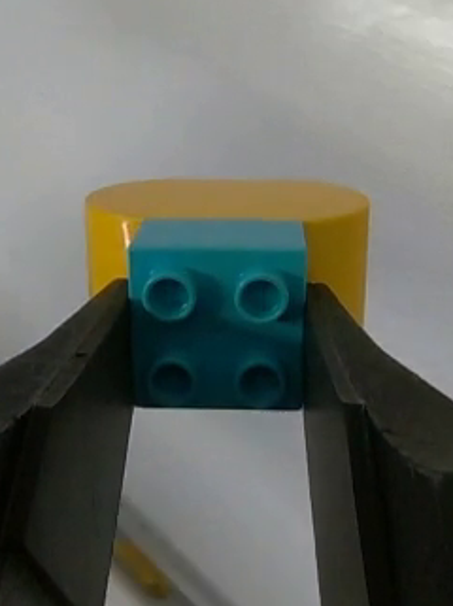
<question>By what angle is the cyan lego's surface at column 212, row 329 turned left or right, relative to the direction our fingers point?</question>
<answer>Left by 1°.</answer>
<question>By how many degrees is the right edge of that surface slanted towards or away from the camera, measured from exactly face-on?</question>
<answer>Towards the camera by 4°.</answer>
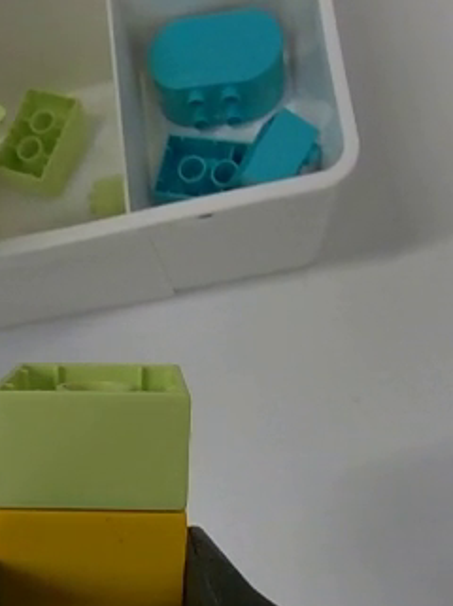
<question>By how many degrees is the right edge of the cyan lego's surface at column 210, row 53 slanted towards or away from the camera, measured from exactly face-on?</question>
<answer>Towards the camera by 10°.</answer>
